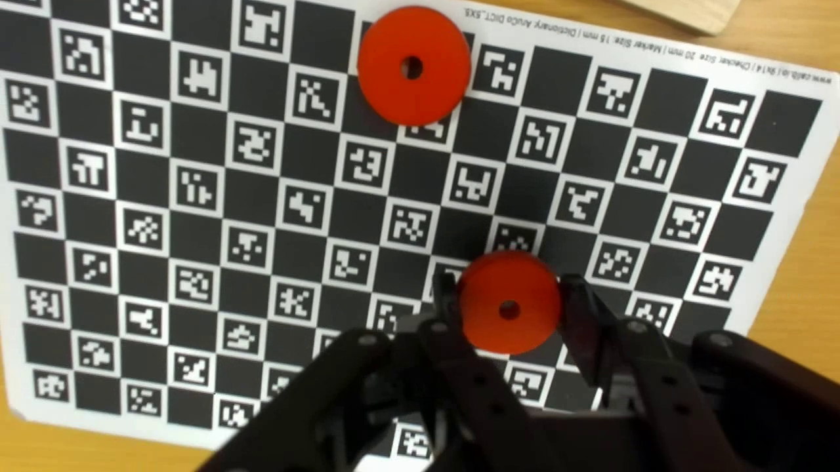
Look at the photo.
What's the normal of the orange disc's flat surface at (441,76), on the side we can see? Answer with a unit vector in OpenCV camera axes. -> x=-0.05, y=0.35, z=-0.93
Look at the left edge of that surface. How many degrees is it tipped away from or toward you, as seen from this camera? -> 0 degrees
